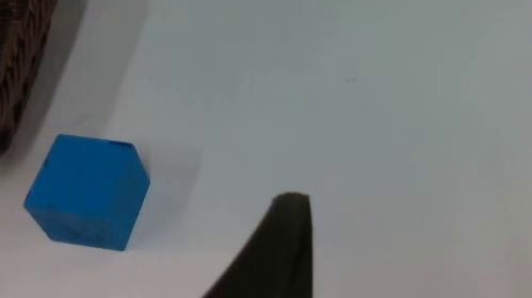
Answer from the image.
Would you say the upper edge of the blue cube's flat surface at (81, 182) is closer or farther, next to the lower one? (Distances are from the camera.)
farther

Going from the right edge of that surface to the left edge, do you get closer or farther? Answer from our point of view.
farther

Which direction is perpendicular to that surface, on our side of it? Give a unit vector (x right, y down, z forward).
(-0.11, -0.50, -0.86)

